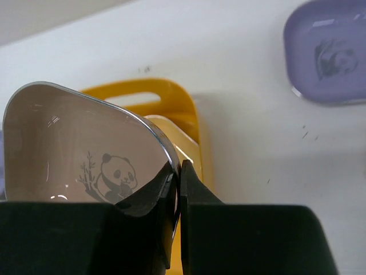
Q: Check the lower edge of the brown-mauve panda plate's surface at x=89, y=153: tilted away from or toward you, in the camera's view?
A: Away from me
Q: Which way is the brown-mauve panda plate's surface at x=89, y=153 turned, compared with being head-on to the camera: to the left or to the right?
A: To the left
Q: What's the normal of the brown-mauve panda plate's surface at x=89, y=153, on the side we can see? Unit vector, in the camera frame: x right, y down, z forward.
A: (-0.27, 0.16, -0.95)
